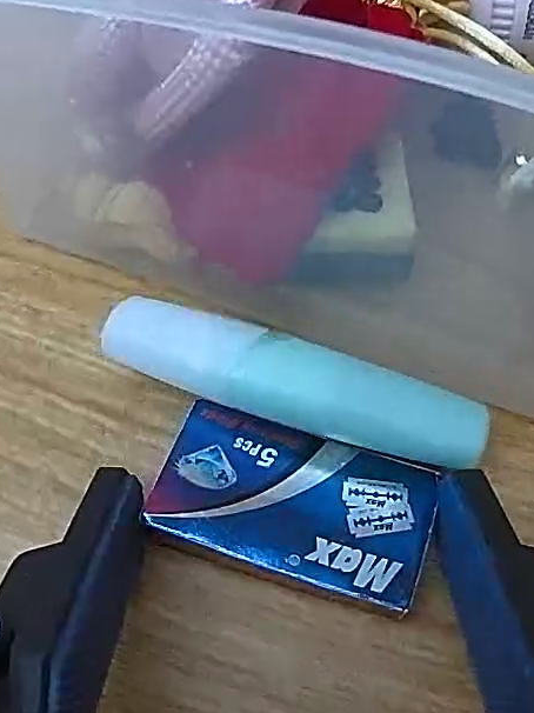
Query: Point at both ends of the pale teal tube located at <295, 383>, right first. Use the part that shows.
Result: <485, 444> and <106, 319>
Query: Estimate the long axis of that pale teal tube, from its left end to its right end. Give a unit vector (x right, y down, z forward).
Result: (0.93, 0.31, -0.19)
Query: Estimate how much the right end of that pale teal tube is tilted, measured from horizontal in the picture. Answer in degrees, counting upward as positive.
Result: -18
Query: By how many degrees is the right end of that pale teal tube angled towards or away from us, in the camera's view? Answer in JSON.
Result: {"direction": "towards", "degrees": 9}
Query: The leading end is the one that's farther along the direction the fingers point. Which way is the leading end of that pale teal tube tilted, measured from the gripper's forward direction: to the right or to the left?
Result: left
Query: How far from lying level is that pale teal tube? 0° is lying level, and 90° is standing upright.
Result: 2°
